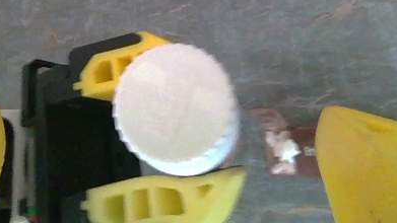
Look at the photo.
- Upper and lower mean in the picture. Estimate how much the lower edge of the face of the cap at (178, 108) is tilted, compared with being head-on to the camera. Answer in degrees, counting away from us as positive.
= -11
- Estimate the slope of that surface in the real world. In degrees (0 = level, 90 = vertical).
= 27°
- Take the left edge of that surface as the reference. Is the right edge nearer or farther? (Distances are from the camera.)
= Nearer
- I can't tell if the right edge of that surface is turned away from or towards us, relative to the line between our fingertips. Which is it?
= Towards us
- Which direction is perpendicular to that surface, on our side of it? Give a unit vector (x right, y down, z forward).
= x=-0.11, y=-0.19, z=-0.98
